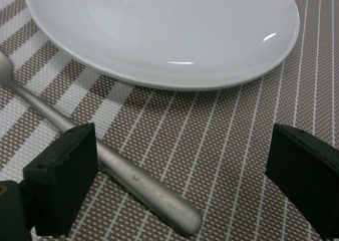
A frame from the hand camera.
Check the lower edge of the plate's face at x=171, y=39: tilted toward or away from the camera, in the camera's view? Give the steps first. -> Normal (right, down, forward): x=0.13, y=-0.52, z=-0.84
Result: toward the camera
